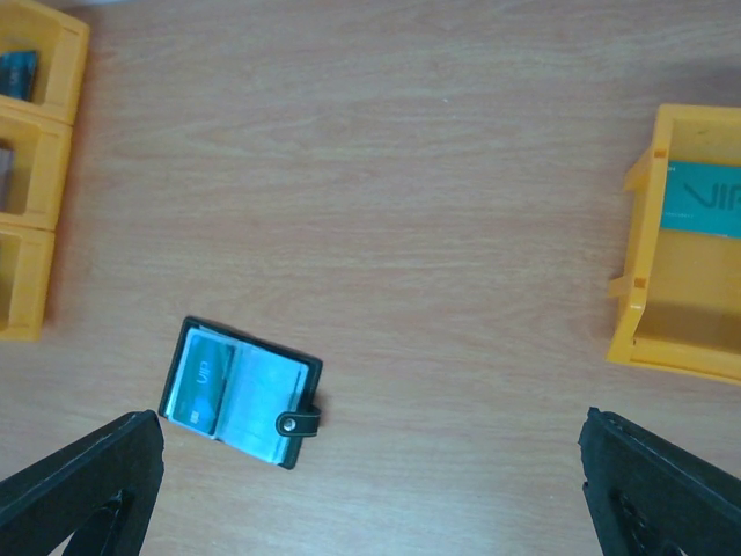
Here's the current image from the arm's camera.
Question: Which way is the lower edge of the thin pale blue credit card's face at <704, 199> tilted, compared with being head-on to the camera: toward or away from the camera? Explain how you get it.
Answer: Normal (right, down, forward): (-0.24, -0.09, -0.97)
Result: Toward.

